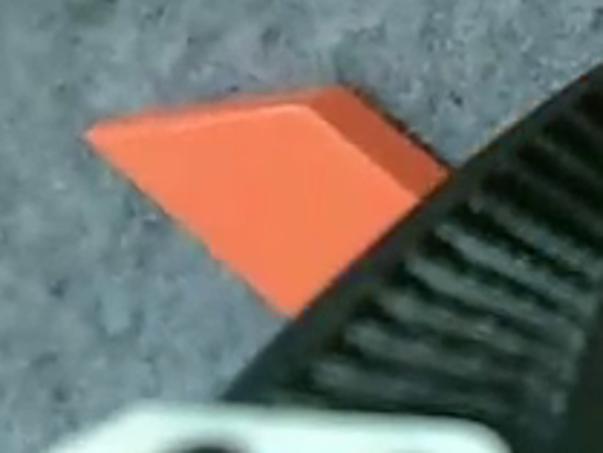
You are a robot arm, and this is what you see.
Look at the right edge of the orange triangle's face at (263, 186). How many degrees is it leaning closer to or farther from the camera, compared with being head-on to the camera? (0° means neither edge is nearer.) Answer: 42 degrees closer to the camera
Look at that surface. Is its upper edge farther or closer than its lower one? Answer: closer
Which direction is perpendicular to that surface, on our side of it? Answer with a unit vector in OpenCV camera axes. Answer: (-0.61, 0.33, -0.72)
